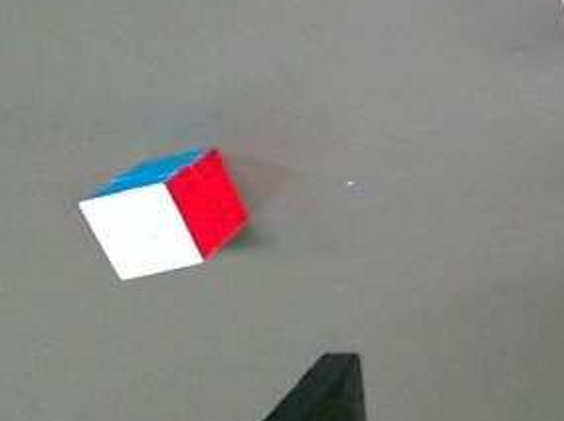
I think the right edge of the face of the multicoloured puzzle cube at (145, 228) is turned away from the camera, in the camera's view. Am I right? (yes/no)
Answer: No.
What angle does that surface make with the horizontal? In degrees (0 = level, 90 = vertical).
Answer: 1 deg.
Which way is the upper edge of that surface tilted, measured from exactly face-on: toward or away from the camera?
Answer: Toward.
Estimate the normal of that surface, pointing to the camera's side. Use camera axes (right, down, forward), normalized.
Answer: x=-0.40, y=0.44, z=-0.80
